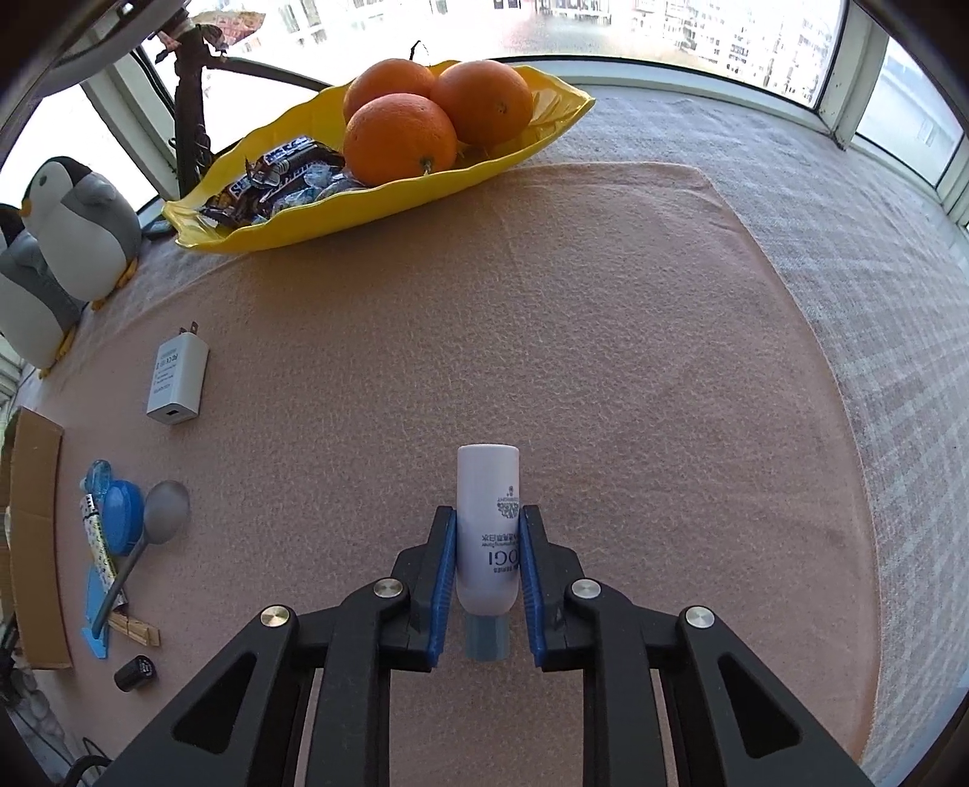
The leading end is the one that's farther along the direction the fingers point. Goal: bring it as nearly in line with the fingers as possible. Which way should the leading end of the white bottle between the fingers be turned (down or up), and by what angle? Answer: turn it 69 degrees down
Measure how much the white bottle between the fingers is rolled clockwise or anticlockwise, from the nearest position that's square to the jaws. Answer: 1 degree anticlockwise
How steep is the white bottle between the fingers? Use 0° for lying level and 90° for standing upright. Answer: 13 degrees
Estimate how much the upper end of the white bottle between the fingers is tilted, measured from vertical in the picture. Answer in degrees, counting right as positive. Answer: -1
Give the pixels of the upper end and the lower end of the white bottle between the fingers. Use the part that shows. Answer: (486, 443) and (489, 661)
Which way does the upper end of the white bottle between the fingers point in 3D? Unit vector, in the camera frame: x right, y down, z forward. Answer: x=-0.01, y=-0.98, z=0.18
